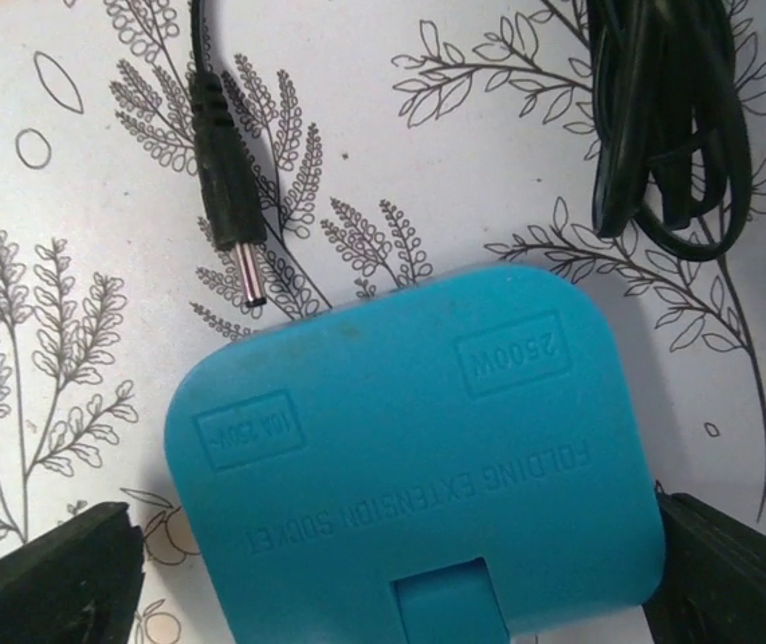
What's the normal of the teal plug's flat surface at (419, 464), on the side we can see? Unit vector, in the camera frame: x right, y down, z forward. x=-0.03, y=0.10, z=-0.99
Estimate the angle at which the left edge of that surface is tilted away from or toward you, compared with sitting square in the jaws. toward me by 1°
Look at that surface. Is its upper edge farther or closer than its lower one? closer
